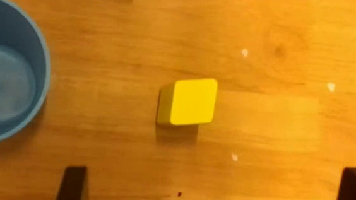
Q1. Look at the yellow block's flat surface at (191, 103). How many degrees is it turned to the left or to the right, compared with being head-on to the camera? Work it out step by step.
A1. Normal (right, down, forward): x=0.20, y=-0.02, z=-0.98
Result: to the right by 13°

